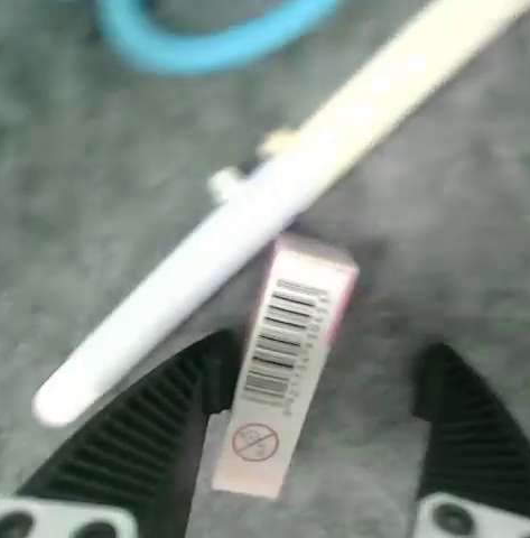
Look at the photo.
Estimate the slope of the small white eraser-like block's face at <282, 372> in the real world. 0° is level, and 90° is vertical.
2 deg
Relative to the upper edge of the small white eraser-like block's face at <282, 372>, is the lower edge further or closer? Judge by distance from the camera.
Further
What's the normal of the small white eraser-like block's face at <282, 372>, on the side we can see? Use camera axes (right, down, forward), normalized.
[-0.04, 0.37, -0.93]
